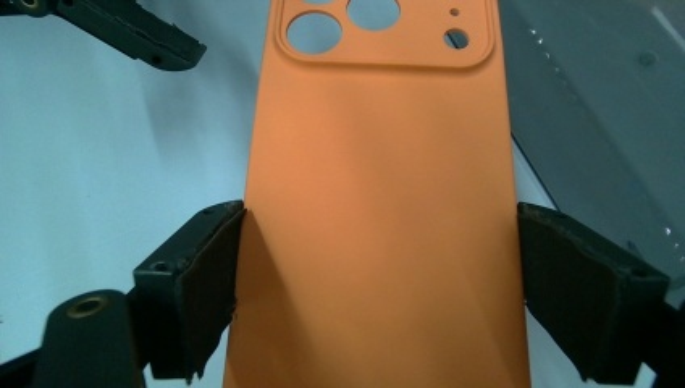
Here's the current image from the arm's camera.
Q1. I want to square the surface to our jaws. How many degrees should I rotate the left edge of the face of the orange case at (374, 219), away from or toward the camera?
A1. Turn it 3° toward the camera

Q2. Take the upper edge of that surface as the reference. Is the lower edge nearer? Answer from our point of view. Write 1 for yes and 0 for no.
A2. 1

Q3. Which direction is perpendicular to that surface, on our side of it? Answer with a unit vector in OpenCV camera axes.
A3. x=-0.04, y=-0.23, z=-0.97

